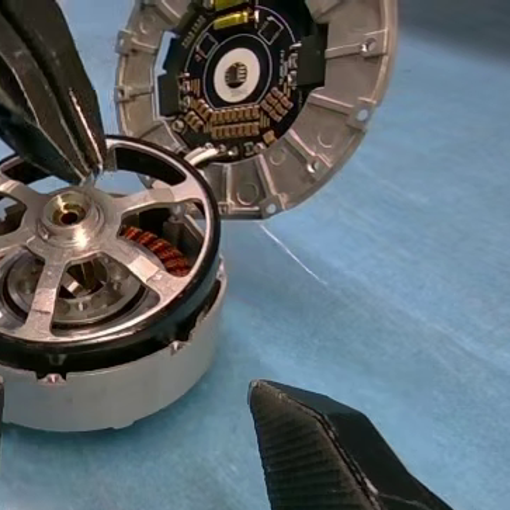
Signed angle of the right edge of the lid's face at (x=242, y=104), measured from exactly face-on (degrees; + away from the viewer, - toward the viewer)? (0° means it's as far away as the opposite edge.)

-28

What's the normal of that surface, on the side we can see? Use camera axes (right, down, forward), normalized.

(-0.45, 0.17, -0.88)

